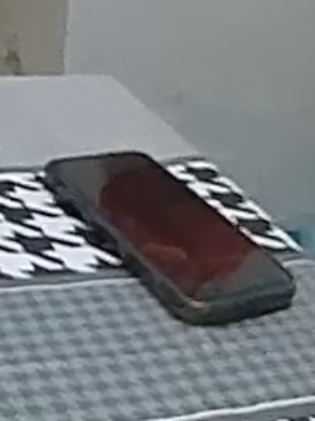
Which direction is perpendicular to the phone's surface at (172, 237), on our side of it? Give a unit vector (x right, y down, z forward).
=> [0.16, -0.88, -0.44]
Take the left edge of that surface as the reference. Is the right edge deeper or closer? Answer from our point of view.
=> Deeper
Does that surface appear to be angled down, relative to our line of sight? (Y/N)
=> N
